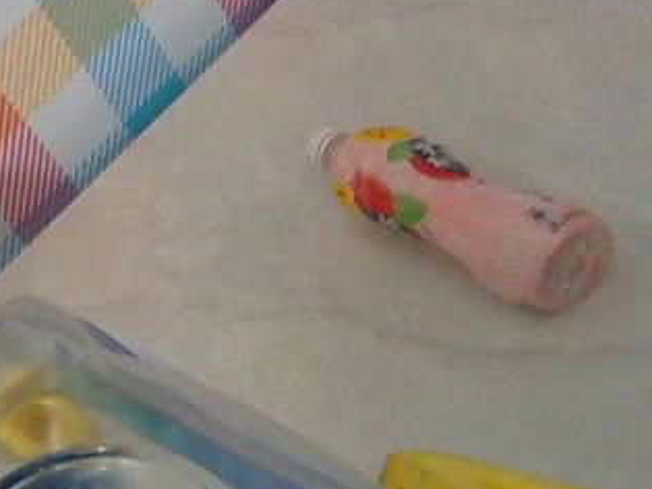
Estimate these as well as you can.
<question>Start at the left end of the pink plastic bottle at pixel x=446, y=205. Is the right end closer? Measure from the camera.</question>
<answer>Yes.</answer>
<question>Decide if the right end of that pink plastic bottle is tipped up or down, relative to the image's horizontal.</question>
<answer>Down.</answer>
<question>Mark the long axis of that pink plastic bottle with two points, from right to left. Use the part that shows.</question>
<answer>x=597, y=286 and x=316, y=135</answer>
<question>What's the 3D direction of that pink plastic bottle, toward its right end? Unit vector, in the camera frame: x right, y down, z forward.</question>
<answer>[0.63, 0.46, -0.63]</answer>
